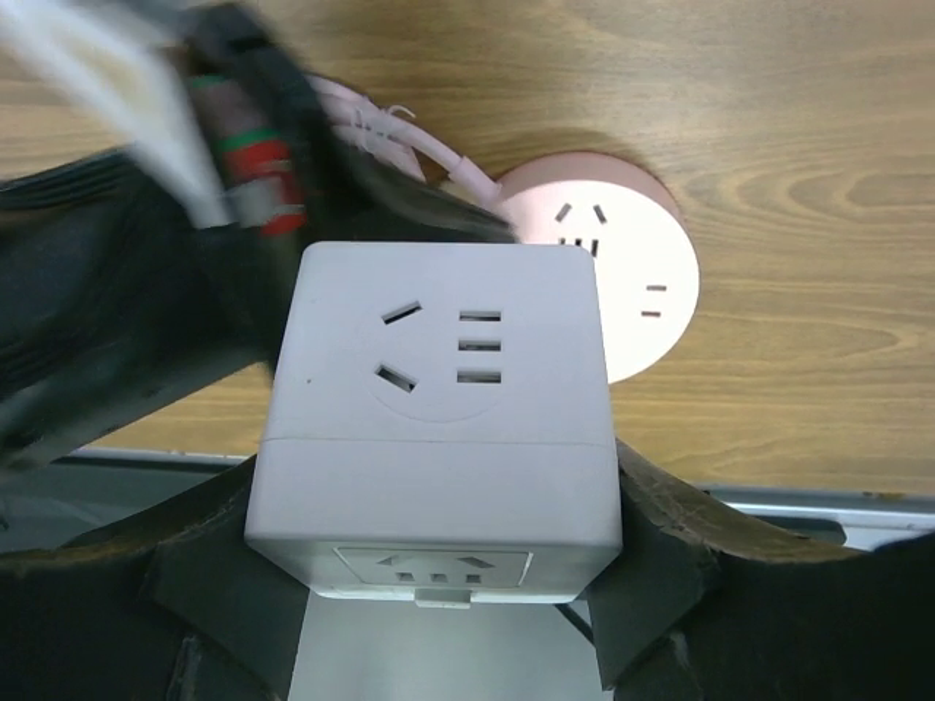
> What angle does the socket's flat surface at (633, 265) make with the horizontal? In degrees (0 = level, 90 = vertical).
1 degree
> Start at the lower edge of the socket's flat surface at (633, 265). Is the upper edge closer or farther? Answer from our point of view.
Closer
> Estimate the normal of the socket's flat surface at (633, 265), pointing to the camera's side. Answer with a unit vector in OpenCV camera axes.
(-0.11, 0.64, -0.76)
